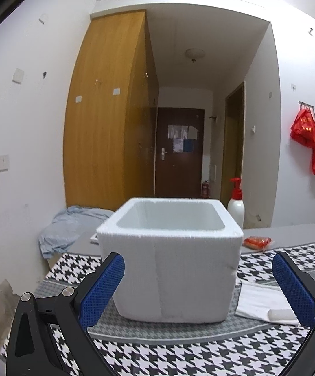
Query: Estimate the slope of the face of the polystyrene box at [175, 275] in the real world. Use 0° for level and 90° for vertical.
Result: 89 degrees
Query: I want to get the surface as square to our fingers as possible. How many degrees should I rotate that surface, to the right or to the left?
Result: turn it left by 2 degrees
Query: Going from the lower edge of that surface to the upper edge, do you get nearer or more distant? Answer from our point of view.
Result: nearer
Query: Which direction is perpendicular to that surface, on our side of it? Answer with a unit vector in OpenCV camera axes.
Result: x=-0.17, y=0.17, z=-0.97
